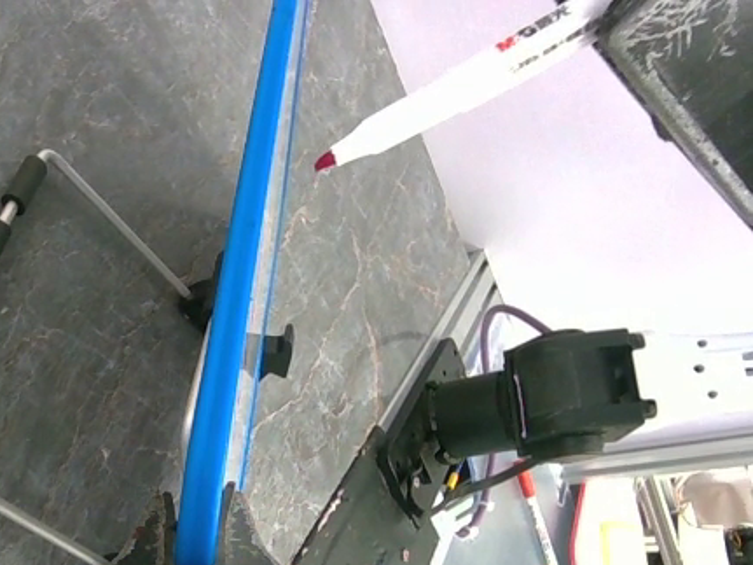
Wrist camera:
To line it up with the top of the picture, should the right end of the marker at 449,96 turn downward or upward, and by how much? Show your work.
Ends: right 612,7; left 315,168
Result: turn it down by 28°
